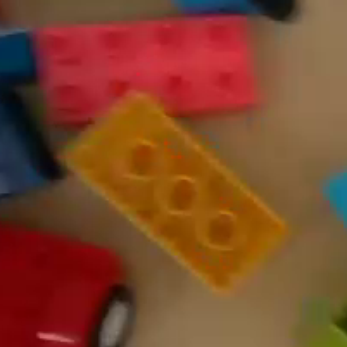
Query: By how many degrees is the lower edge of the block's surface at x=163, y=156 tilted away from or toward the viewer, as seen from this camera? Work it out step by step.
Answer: Normal (right, down, forward): x=-0.11, y=-0.18, z=-0.98
Result: 12 degrees toward
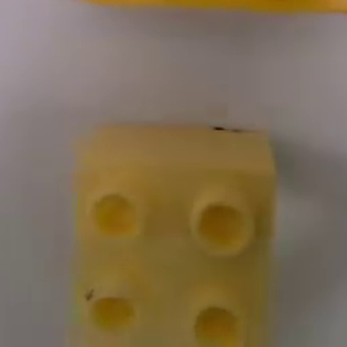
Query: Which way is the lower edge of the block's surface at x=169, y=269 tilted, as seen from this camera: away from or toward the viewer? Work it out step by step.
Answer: Normal (right, down, forward): x=-0.03, y=0.32, z=-0.95
Result: away
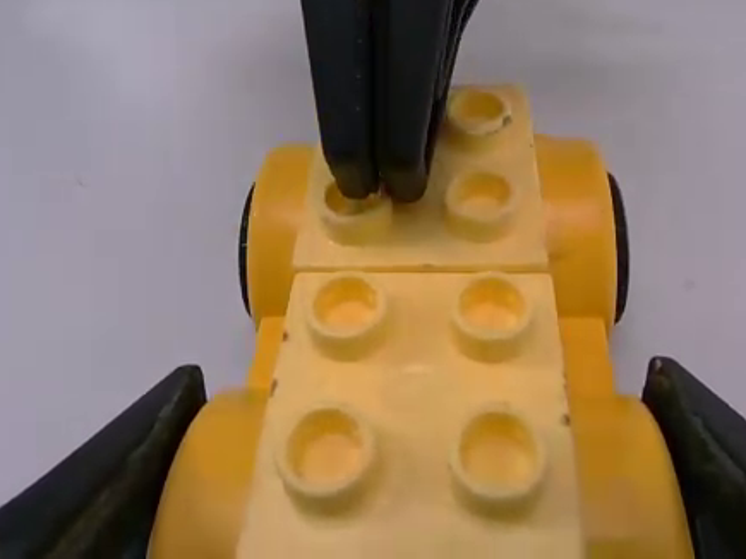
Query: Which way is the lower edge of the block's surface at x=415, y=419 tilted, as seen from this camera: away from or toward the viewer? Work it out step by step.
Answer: Normal (right, down, forward): x=-0.10, y=-0.57, z=-0.81
Result: toward
